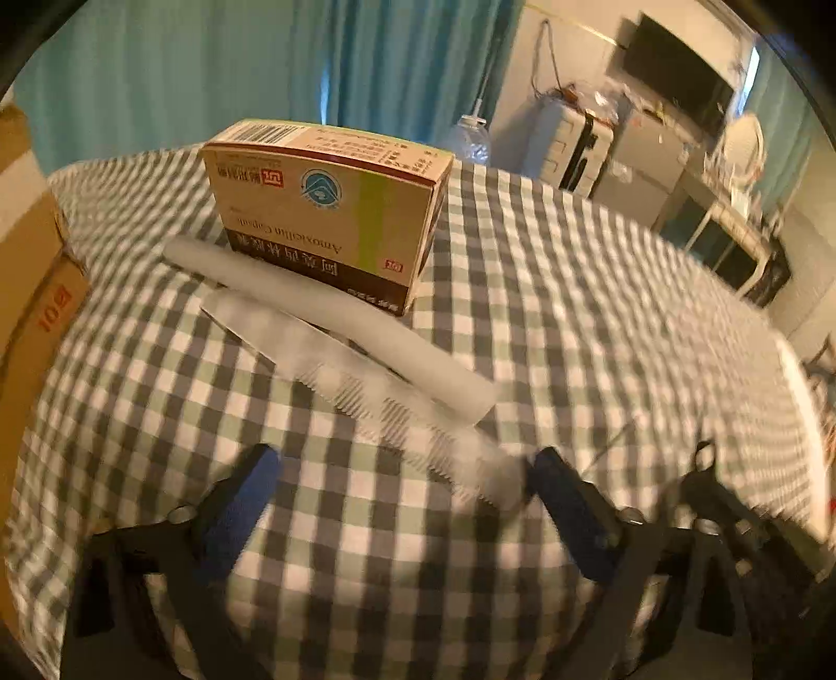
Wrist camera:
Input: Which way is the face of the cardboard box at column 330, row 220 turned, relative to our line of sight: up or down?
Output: Down
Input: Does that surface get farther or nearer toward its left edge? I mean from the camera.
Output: Farther
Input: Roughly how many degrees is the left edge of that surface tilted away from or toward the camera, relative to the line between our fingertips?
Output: Away from the camera by 21°
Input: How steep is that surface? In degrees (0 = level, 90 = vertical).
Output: 90°
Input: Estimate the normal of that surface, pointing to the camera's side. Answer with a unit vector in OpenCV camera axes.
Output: x=-0.33, y=0.76, z=-0.56
